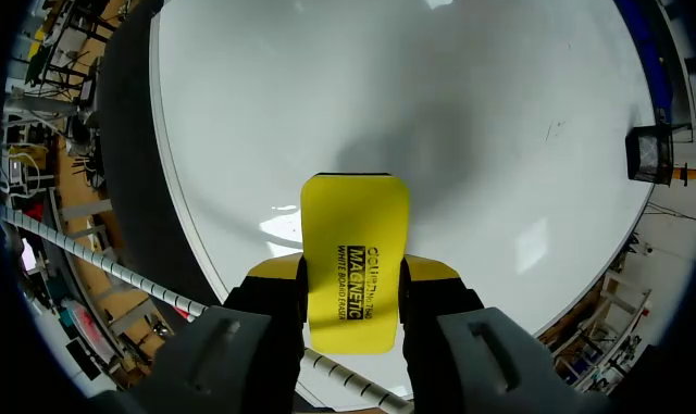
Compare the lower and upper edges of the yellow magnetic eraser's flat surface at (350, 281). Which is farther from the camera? Lower.
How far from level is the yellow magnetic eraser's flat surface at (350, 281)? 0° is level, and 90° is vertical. 3°.
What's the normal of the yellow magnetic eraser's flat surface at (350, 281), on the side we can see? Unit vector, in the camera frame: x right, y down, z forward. [-0.02, 0.19, -0.98]
